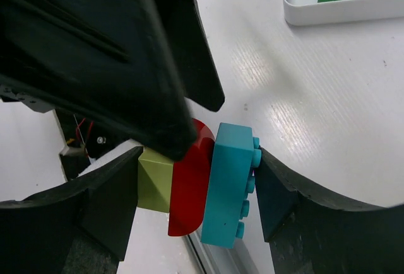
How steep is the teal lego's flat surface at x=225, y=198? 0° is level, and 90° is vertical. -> 24°
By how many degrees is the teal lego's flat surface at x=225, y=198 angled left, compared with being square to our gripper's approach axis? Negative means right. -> 9
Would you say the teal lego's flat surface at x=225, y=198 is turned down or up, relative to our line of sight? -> down
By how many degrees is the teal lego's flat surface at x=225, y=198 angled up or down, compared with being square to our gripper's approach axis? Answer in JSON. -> {"direction": "up", "degrees": 39}
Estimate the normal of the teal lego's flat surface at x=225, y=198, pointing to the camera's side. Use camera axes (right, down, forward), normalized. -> (-0.15, 0.25, -0.96)
